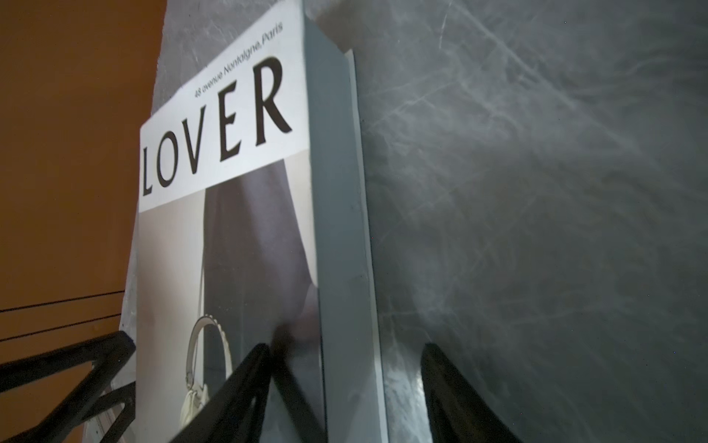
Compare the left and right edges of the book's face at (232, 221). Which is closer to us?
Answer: Right.
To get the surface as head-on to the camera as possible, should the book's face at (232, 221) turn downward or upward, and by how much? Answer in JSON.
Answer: {"turn": "down", "degrees": 3}
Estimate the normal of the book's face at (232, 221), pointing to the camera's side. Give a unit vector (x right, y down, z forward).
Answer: x=-0.52, y=-0.03, z=-0.85
